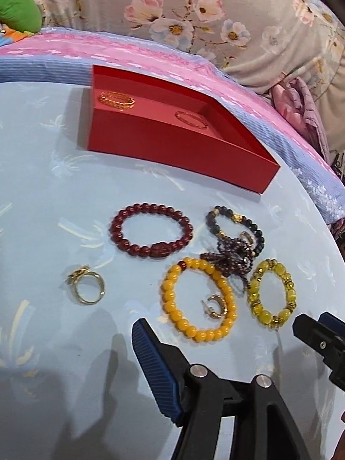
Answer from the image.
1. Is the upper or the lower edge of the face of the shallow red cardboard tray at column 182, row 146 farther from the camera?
the lower edge
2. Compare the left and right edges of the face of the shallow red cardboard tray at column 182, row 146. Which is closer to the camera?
the left edge
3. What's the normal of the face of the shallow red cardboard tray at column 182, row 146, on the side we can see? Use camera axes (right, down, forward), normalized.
(0.16, 0.78, -0.61)
